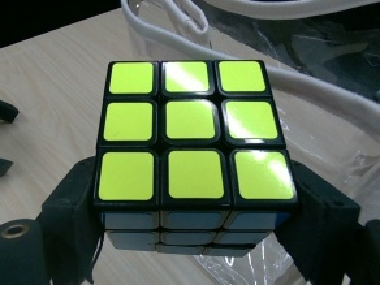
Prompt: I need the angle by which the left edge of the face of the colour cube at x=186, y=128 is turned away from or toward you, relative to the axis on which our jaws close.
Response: 1° away from me

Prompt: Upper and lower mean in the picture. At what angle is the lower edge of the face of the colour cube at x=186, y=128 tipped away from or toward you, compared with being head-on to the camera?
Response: 33° toward me

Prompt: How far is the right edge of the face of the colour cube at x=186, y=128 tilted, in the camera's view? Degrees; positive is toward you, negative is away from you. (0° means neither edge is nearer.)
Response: -4

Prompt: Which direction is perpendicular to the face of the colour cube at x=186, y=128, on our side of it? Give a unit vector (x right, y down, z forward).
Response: (0.08, -0.50, -0.86)

